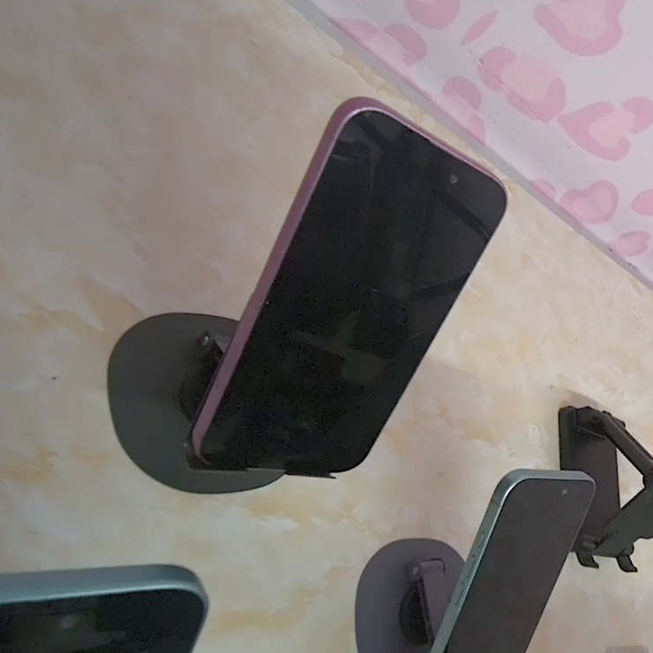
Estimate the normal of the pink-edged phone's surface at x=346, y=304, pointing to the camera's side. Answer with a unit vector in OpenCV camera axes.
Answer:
[0.29, 0.56, -0.78]
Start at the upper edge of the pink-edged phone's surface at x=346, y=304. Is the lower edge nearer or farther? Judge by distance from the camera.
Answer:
farther
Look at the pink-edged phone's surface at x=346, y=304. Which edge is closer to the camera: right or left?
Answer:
left
